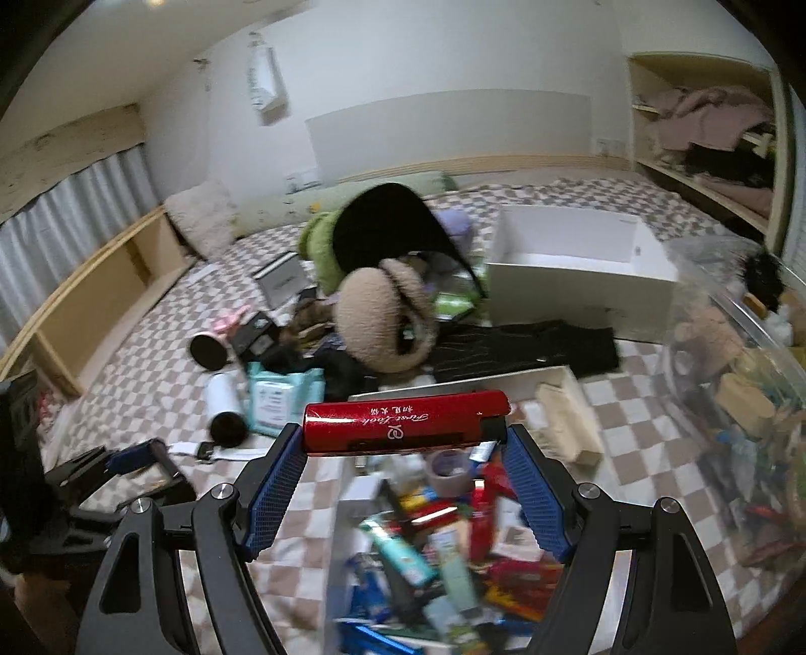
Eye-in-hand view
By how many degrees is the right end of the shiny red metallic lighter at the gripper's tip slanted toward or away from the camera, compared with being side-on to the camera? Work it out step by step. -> Ends: right column 510, row 413; left column 303, row 432
Axis, left to right (right, down, forward): (1.00, -0.08, 0.04)
Result: away by 2°
